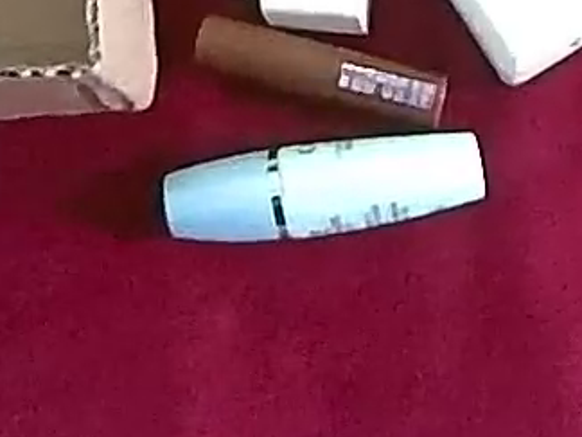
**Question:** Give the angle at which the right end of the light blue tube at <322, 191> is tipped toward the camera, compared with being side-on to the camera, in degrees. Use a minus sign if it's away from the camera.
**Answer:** 6

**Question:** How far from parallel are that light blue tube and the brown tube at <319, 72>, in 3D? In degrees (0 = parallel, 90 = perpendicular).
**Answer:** 25°

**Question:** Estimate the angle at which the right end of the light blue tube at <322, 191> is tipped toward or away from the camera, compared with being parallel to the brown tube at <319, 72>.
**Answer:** away by 4°

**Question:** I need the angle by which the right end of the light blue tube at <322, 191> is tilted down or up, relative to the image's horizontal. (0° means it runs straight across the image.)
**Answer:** up by 8°

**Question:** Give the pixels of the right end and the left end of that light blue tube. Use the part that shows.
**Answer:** <483, 165> and <159, 210>

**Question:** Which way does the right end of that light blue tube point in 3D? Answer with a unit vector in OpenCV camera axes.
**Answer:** [0.98, -0.14, -0.13]

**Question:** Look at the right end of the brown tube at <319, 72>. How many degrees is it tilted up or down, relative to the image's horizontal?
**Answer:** down by 16°

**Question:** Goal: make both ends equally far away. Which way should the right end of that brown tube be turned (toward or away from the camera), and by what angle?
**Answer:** turn it away from the camera by 11°

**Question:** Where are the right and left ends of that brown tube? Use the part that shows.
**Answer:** <443, 106> and <197, 35>

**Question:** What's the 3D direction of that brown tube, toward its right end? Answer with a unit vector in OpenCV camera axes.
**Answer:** [0.94, 0.29, -0.18]

